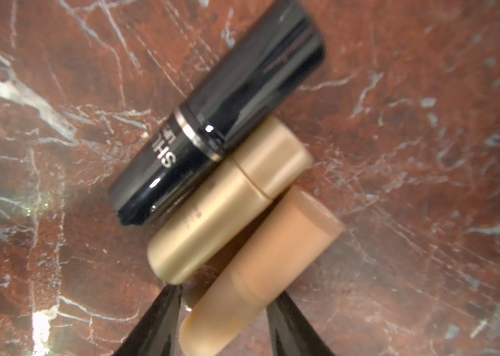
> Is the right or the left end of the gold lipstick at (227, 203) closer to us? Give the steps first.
Ends: right (296, 137); left (154, 274)
Axis, left to right (right, down, forward): (0.72, -0.67, -0.18)
Result: Right.
